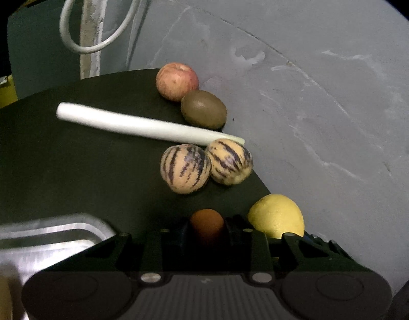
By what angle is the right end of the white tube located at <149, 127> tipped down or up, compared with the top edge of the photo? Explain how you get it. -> Ends: right <243, 146>; left <55, 115>
Result: 9° down
